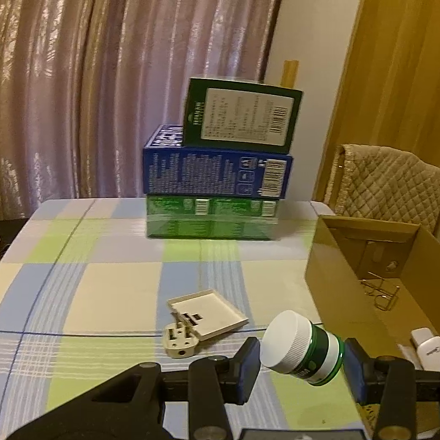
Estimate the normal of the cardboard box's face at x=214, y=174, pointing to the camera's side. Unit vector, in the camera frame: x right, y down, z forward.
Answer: [0.06, 0.47, -0.88]
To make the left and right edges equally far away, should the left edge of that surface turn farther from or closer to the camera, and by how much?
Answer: Turn it farther from the camera by 2°.
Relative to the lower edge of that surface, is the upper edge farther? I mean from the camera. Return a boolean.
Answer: False
